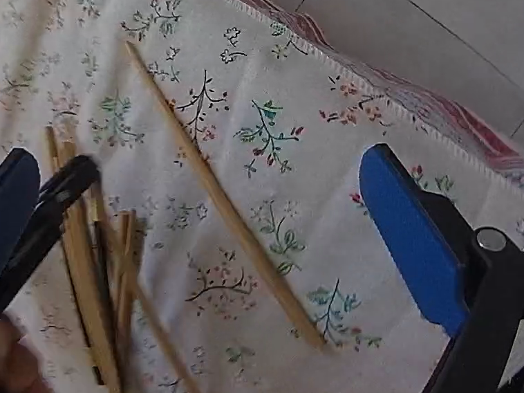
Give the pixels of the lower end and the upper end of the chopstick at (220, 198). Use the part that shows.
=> (320, 348) and (125, 40)
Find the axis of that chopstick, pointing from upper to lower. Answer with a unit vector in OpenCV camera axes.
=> x=0.55, y=0.82, z=-0.15
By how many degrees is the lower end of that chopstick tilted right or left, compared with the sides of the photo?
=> 32° right.
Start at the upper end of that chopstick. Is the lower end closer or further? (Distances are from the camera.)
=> Closer.
